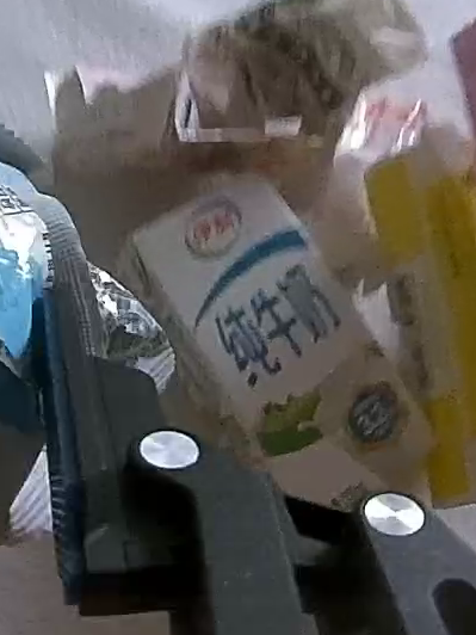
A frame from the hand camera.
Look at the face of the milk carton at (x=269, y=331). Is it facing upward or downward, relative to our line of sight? Up.
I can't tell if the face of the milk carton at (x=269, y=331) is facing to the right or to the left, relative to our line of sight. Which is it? Right.
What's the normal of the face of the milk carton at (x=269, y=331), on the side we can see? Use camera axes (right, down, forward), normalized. [0.24, -0.27, -0.93]
